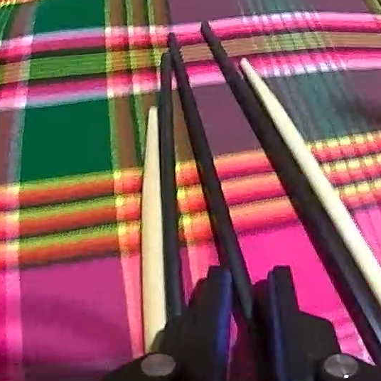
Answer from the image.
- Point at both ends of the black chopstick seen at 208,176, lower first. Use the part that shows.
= 250,319 and 169,32
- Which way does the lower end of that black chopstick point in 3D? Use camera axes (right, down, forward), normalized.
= x=0.21, y=0.82, z=-0.53
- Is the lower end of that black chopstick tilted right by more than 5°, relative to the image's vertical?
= Yes
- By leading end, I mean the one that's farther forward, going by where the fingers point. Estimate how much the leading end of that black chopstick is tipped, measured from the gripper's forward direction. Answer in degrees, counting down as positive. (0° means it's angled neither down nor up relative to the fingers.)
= -40
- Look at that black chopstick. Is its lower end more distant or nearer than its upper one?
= Nearer
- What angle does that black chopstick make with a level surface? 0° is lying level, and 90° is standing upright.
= 1°
